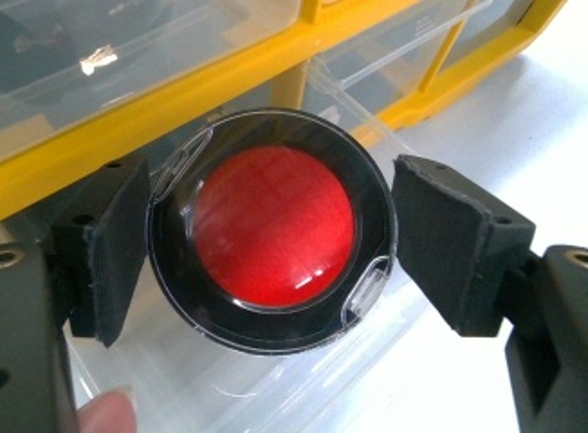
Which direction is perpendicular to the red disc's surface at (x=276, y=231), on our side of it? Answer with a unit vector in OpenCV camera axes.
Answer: x=0.14, y=-0.14, z=-0.98
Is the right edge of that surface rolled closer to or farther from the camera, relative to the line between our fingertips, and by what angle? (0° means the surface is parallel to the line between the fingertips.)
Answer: 1° farther.
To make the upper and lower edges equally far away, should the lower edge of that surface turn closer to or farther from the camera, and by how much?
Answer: Turn it 6° farther from the camera.
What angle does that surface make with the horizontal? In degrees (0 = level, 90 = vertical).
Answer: 22°.
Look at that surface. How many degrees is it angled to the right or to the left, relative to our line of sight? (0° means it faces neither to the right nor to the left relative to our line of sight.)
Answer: 6° right.
